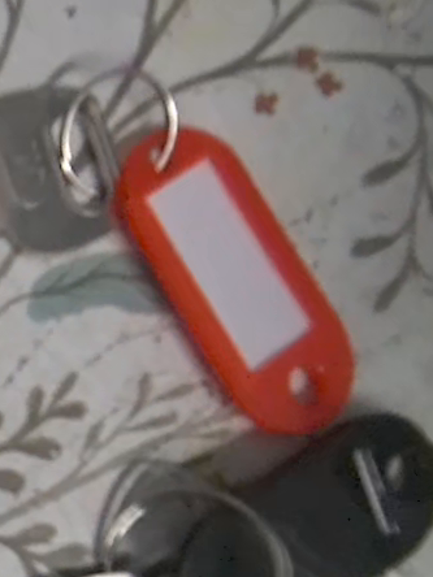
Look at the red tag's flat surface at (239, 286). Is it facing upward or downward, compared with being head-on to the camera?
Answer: Upward
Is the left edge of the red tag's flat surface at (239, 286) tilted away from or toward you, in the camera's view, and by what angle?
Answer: Toward me by 40 deg
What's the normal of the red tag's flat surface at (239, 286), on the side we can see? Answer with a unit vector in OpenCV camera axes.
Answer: x=0.62, y=-0.23, z=-0.75
